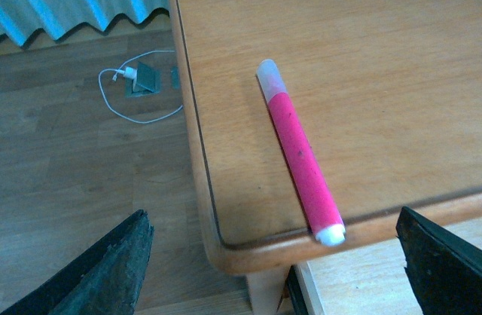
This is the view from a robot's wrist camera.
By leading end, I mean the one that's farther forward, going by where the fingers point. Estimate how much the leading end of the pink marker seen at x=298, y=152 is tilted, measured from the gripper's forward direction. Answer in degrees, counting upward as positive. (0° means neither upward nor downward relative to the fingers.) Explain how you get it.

Ends: upper x=263, y=61; lower x=333, y=245
Axis, lower to upper (right, down, forward): (-0.19, -0.78, 0.59)
Fingers: (0.00, -0.49, 0.87)
Result: 24

